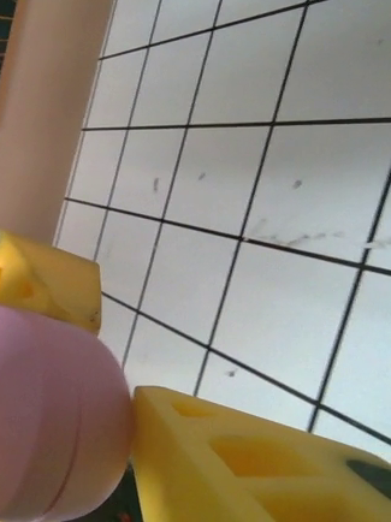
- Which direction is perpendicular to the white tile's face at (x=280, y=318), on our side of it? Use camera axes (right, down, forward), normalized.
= (-0.68, -0.14, -0.72)
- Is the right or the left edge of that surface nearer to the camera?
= the right edge
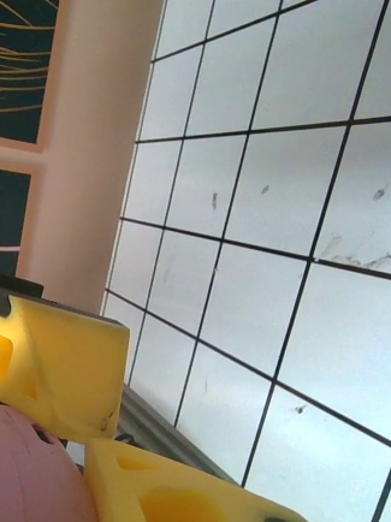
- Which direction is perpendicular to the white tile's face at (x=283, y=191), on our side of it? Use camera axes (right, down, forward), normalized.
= (-0.79, -0.12, -0.61)
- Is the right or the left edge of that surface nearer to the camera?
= the right edge
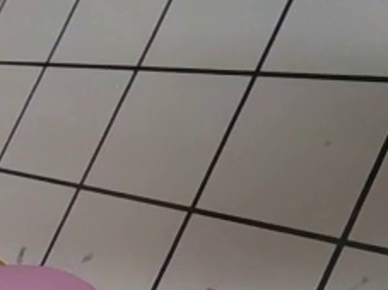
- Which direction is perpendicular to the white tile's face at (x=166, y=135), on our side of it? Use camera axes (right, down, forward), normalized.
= (-0.43, -0.52, -0.74)
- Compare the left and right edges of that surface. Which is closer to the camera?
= the right edge
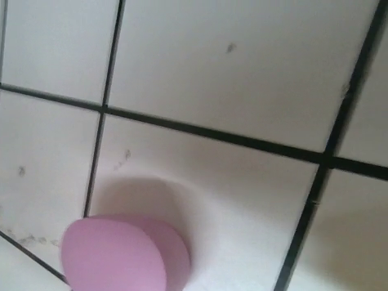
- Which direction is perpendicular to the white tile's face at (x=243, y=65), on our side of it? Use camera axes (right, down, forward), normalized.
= (-0.46, -0.04, -0.89)
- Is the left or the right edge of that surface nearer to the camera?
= the right edge
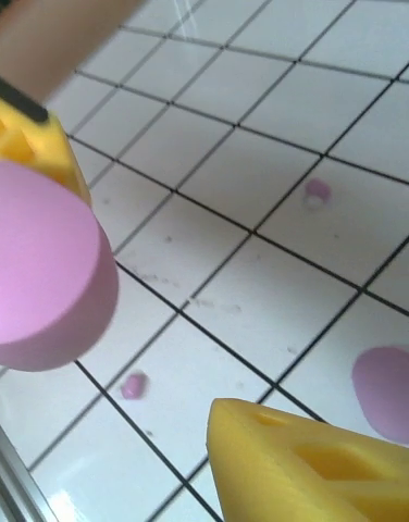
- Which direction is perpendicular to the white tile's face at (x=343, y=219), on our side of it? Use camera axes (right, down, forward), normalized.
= (-0.21, -0.49, -0.85)
